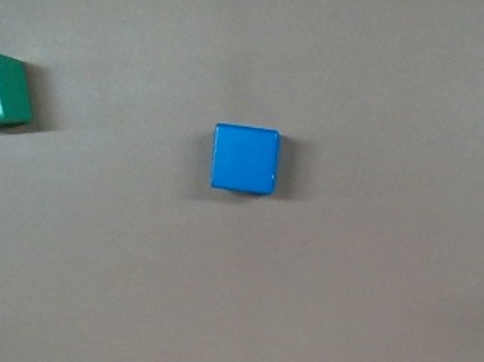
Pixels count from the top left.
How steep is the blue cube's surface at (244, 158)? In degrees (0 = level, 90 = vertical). 2 degrees
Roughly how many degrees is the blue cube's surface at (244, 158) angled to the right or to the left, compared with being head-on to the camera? 6 degrees left
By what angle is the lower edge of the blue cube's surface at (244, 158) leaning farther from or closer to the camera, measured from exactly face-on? 1 degree farther
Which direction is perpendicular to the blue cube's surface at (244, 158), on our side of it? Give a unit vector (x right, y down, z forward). [-0.11, 0.05, -0.99]
